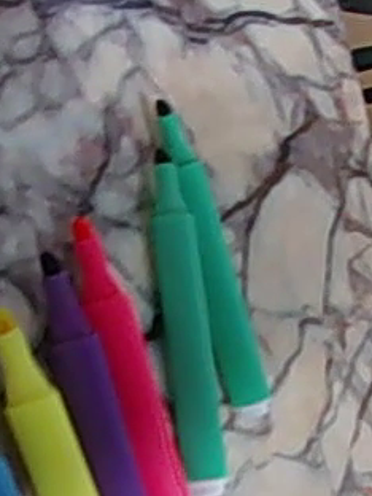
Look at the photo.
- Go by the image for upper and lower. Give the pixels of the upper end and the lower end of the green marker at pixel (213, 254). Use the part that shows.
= (170, 98) and (254, 413)
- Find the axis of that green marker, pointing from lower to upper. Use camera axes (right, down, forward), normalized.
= (-0.26, -0.97, -0.01)
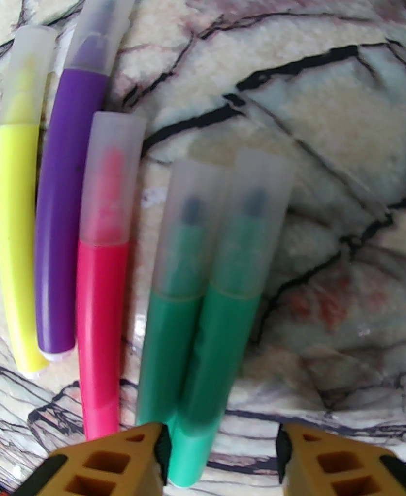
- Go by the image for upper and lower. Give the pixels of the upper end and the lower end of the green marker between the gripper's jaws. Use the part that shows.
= (271, 154) and (178, 486)
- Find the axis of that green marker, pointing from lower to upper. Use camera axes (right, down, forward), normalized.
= (0.22, -0.94, -0.25)
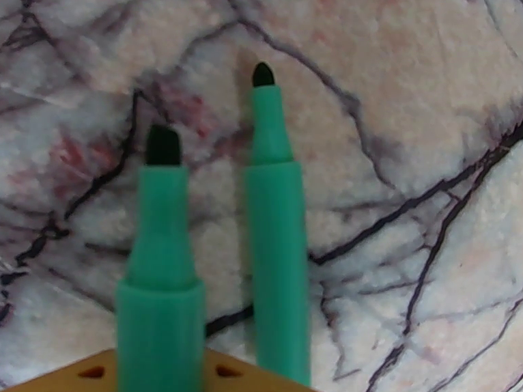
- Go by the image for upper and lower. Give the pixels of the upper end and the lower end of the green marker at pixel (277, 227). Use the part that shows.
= (263, 62) and (279, 388)
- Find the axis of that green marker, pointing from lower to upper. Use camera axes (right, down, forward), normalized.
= (-0.07, -1.00, 0.00)
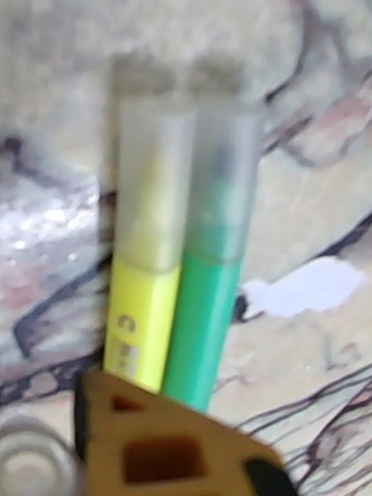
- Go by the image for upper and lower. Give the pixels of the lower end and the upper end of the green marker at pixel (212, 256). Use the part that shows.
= (181, 408) and (233, 100)
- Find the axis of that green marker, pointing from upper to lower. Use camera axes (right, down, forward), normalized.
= (-0.10, 0.82, 0.57)
